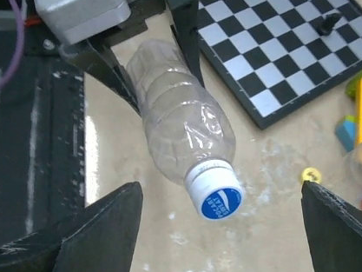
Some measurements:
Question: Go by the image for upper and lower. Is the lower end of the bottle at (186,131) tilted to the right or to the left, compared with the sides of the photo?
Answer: To the right

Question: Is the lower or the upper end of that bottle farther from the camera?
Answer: The upper end

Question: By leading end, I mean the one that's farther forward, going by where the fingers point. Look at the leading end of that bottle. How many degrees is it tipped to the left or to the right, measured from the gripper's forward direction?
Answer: 22° to the left

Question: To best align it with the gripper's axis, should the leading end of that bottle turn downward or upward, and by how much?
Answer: Turn it 2° upward

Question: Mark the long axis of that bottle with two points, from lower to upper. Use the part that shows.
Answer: (226,216) and (144,41)

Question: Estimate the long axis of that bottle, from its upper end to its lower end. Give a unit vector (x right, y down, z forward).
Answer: (0.29, 0.66, -0.69)

